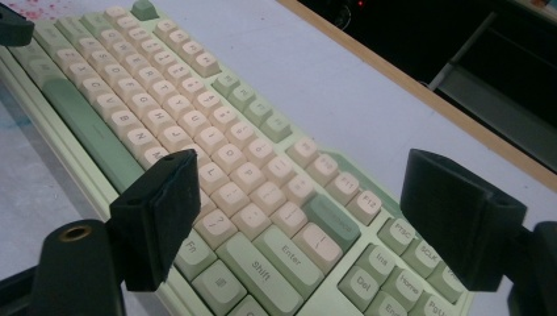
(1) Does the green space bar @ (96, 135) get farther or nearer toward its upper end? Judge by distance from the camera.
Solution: farther
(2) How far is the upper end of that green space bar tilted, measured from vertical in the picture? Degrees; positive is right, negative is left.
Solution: -38
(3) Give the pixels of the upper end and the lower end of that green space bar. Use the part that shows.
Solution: (51, 80) and (134, 184)
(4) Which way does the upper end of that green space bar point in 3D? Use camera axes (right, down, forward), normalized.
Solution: x=-0.70, y=-0.65, z=0.30
